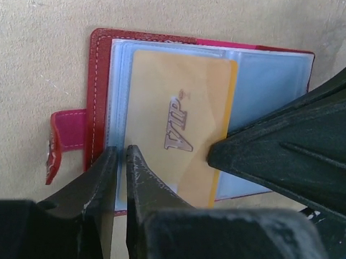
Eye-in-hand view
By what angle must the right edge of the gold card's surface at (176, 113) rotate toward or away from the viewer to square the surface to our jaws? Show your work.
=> Normal (right, down, forward): (0.34, 0.26, -0.90)
Line between the fingertips: (0.99, 0.00, 0.14)
Result: turn it toward the viewer by 12 degrees
